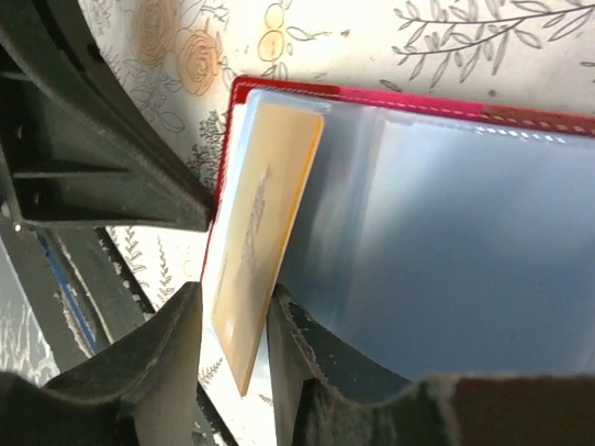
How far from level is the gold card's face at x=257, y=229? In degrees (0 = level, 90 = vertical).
21°
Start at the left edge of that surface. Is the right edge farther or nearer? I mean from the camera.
nearer
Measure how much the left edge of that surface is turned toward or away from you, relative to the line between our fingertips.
away from me by 67°
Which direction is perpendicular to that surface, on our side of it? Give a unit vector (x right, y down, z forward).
x=-0.86, y=-0.06, z=-0.50
